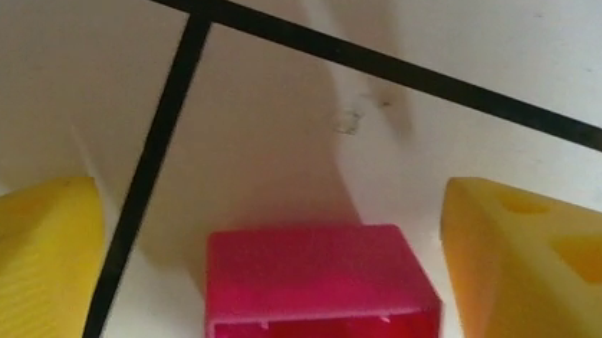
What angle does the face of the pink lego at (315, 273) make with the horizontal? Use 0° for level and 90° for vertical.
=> 89°.
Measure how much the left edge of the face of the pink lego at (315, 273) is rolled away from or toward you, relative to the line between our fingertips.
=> Away by 1°.
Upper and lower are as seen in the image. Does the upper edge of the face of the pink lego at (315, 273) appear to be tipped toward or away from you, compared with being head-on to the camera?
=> Away.
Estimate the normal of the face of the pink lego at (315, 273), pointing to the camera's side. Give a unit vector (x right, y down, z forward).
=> x=-0.01, y=-0.90, z=-0.44
